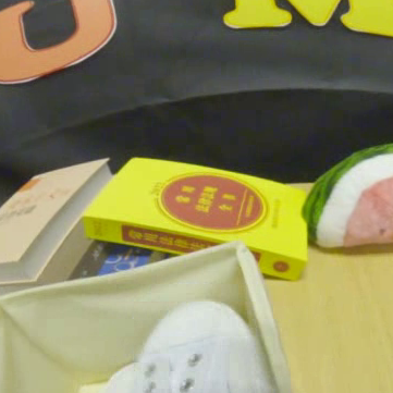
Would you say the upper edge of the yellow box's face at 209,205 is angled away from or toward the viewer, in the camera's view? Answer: away
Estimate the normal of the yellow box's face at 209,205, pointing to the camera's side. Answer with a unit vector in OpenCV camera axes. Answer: x=0.07, y=-0.81, z=-0.59
